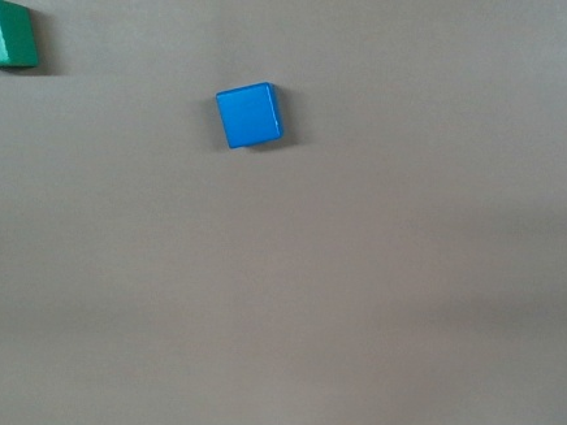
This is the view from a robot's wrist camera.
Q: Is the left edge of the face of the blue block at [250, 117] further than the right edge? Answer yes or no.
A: Yes
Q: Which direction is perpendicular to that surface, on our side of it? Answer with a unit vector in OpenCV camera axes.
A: (-0.11, 0.19, -0.98)
